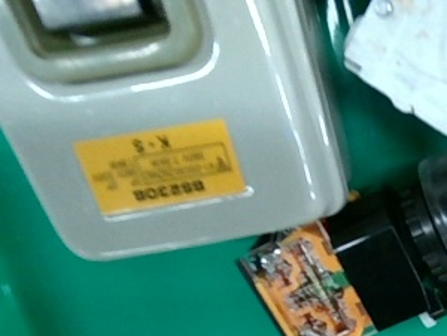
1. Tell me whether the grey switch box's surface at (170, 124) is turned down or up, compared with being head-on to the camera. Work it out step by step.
Normal (right, down, forward): x=-0.24, y=0.19, z=-0.95
Result: Down.
